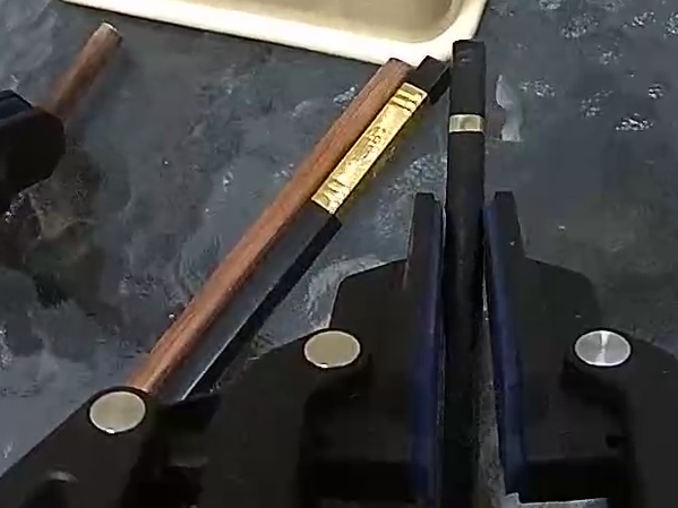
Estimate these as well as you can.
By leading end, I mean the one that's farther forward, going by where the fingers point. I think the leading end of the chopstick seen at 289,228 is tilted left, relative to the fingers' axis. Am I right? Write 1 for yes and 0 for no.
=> 0
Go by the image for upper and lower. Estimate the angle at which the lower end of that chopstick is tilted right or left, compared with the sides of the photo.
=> Left by 38 deg
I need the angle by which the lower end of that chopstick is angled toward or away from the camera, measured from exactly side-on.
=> Toward by 6 deg
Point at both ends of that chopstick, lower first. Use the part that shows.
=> 151,403 and 429,52
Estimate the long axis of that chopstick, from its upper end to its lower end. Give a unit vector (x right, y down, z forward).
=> [-0.60, 0.79, -0.11]
